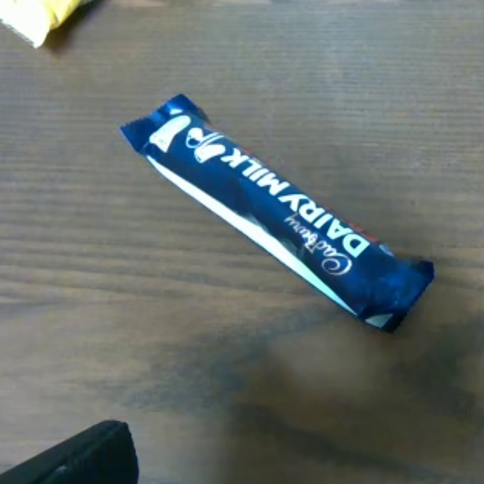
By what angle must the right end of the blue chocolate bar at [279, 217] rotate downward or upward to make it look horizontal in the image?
turn it up by 37°
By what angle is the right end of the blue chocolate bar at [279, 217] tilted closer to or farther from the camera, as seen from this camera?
closer by 28°
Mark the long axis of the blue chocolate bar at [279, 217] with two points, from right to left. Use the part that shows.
[408, 312] and [134, 110]
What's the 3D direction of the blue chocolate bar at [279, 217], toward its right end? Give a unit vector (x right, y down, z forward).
(0.70, 0.56, -0.45)
